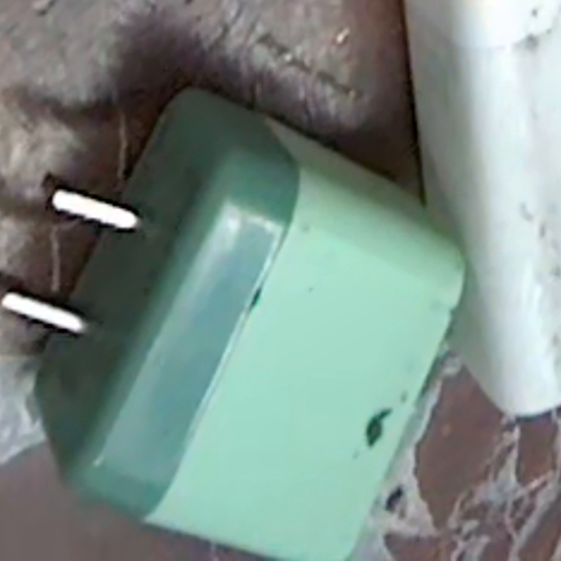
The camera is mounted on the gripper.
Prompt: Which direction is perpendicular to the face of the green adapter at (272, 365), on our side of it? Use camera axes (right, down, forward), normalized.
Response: [0.36, 0.42, -0.84]

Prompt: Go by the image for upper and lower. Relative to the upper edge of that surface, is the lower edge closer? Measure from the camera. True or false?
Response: False.

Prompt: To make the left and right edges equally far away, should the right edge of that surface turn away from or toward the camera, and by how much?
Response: Turn it 23 degrees toward the camera.

